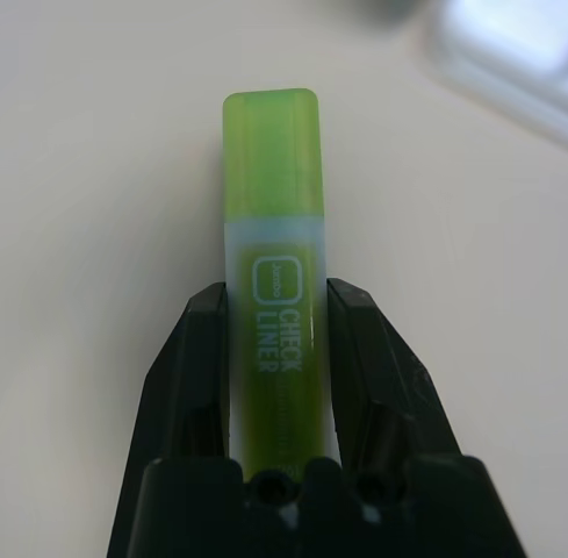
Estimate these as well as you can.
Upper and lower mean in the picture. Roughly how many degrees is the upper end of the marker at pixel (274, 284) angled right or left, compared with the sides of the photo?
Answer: 0 deg
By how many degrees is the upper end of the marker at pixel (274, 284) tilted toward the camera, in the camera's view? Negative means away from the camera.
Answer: -6
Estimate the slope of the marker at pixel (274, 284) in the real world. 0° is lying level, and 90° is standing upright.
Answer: 5 deg
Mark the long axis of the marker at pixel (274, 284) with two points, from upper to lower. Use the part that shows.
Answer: (273, 90) and (276, 480)
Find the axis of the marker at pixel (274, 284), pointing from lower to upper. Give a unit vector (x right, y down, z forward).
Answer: x=-0.01, y=-0.99, z=0.10
